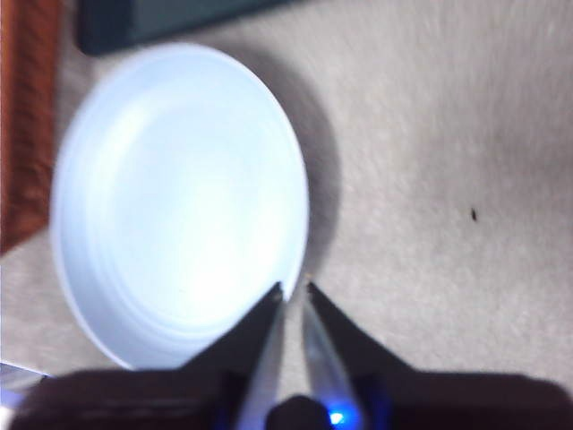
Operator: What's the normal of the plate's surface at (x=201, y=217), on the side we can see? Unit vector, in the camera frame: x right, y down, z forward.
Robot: [-0.46, -0.02, -0.89]
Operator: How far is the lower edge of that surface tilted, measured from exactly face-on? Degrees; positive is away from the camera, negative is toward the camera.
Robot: -1
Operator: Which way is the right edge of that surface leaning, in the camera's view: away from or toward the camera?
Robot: Toward
